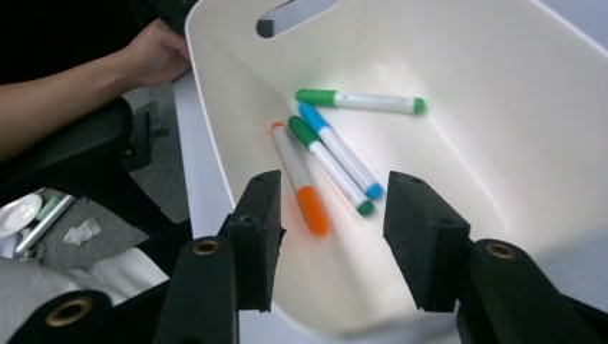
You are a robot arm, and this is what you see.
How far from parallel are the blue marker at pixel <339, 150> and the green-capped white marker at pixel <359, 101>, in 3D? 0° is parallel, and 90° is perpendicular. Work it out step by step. Ends: upper <300, 103>; lower <379, 197>
Axis, lower to upper (right, down, forward): x=-0.51, y=-0.71, z=0.49
Other ends: right <425, 106>; left <295, 95>
Other axis, left to right: x=0.93, y=0.16, z=-0.32
Result: 42°
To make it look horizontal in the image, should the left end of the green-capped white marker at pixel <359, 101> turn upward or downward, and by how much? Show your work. Ends: left <295, 95>; right <425, 106>
Result: Turn it 5° down
